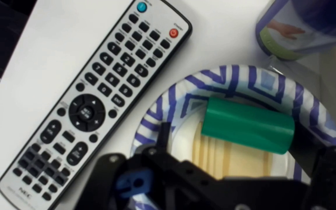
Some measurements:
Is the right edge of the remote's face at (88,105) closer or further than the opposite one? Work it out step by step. Normal (right, down, forward): [-0.14, 0.04, -0.99]
Result: Closer
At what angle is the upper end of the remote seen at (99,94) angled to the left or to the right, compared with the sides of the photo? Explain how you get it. Ends: upper (169,2); lower (13,207)
Result: 37° right
